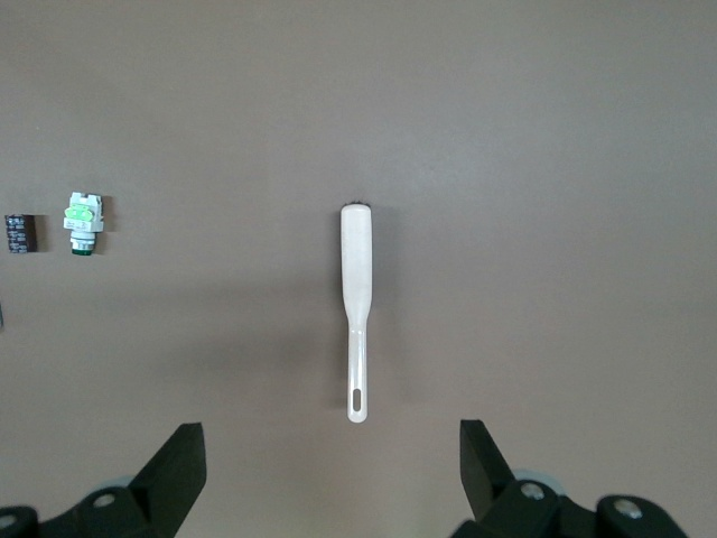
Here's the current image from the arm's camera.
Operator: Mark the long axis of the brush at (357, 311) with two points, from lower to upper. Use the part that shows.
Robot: (357, 423) and (357, 204)
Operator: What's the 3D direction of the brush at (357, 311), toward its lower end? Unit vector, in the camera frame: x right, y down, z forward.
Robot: (0.00, 0.99, 0.13)
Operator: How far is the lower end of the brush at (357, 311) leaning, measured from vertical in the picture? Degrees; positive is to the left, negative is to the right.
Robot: 0
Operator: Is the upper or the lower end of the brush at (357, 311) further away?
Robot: Lower
